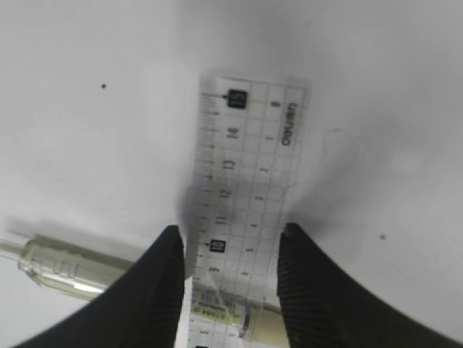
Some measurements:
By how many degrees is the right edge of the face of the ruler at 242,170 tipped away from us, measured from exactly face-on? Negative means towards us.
-1
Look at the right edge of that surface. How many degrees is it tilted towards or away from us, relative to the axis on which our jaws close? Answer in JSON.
{"direction": "towards", "degrees": 4}
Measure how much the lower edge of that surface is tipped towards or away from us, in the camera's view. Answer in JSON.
{"direction": "away", "degrees": 34}
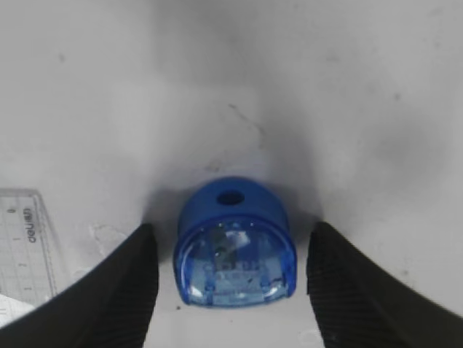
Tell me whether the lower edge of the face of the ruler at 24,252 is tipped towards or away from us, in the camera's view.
Away.
